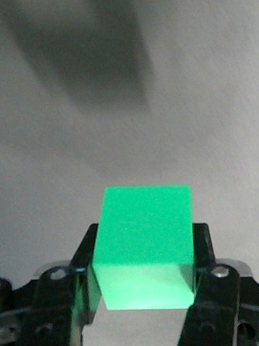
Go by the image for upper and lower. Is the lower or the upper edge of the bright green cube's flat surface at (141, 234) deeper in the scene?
Upper
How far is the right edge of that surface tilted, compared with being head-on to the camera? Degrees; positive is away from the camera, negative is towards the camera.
-5
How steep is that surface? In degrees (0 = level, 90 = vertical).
86 degrees
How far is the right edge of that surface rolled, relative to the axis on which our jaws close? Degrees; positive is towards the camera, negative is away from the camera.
0
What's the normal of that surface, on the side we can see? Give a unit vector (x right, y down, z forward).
x=-0.09, y=-0.71, z=-0.70
